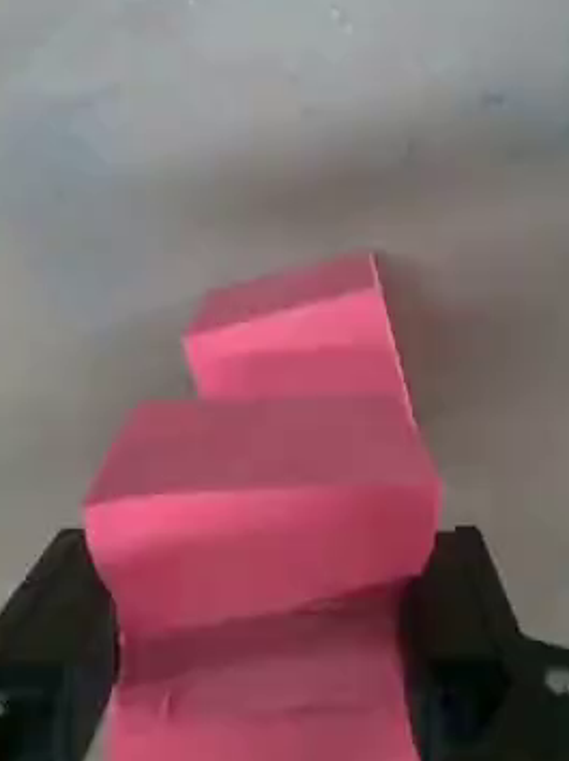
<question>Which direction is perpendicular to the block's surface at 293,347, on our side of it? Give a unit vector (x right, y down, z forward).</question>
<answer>[-0.09, 0.18, -0.98]</answer>
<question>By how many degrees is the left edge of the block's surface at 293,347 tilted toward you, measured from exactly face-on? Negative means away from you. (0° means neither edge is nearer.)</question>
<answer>-4</answer>
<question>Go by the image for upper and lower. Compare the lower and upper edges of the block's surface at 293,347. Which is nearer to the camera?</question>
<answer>the upper edge</answer>
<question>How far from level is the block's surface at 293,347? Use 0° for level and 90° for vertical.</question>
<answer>9°</answer>
